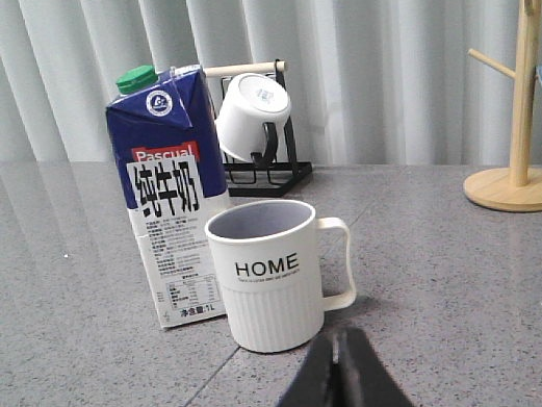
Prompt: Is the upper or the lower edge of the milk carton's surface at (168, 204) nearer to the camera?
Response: Upper

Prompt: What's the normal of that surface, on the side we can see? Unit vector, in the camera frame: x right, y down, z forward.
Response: [0.13, 0.30, -0.95]

